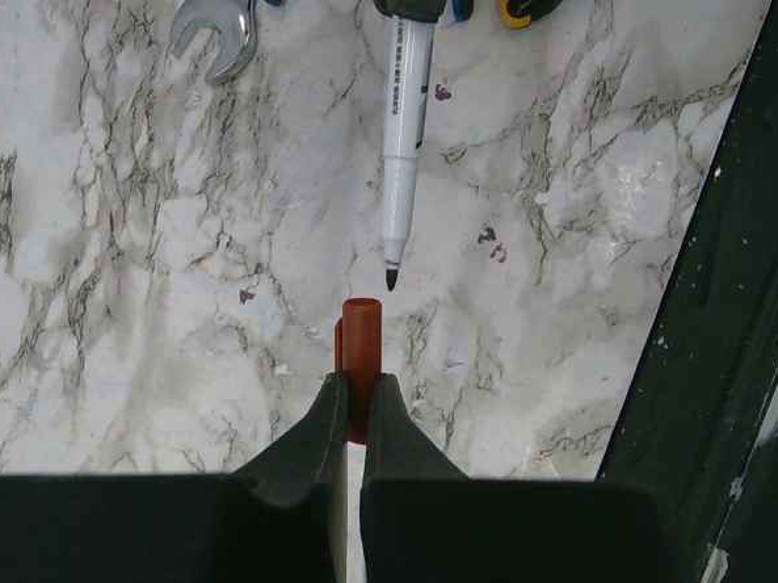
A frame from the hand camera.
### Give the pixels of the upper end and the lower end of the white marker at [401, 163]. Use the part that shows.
[415, 19] and [389, 289]

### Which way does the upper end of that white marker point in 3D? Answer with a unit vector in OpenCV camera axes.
[0.09, -0.95, -0.30]

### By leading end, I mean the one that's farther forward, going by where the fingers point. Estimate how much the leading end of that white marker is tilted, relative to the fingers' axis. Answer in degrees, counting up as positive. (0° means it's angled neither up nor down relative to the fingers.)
61

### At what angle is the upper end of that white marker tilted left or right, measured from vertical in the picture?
right by 5°

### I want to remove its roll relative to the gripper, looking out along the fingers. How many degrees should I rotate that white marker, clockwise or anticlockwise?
turn it anticlockwise by 6°

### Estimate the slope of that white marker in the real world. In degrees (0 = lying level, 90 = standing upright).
19°

